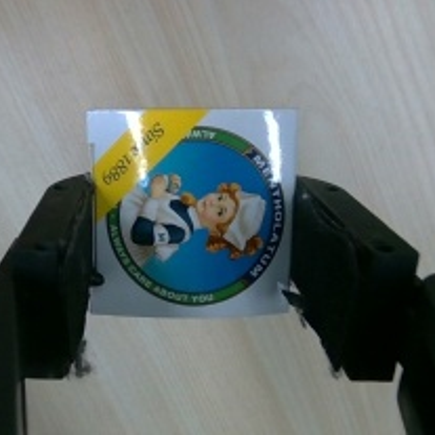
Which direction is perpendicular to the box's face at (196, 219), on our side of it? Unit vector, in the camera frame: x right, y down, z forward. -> (0.09, 0.15, -0.98)
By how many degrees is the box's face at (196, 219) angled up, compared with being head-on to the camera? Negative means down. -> -9
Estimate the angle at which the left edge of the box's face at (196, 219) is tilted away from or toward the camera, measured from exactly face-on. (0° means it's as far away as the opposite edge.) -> Toward the camera by 3°.
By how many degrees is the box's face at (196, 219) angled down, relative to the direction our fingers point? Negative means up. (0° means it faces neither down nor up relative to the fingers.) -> -14
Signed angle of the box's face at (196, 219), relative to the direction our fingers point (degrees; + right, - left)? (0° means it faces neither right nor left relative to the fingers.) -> -3
